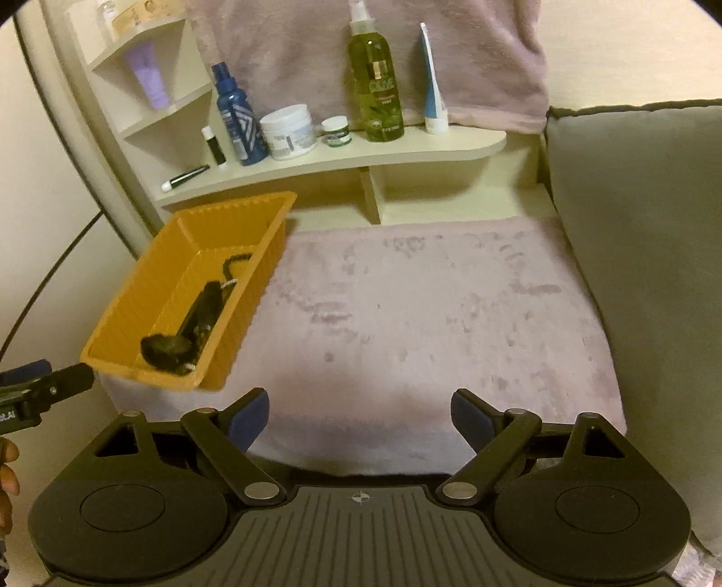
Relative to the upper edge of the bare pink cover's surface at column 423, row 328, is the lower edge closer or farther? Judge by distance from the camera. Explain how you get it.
Normal (right, down, forward): x=-0.21, y=-0.66, z=-0.72
Result: closer
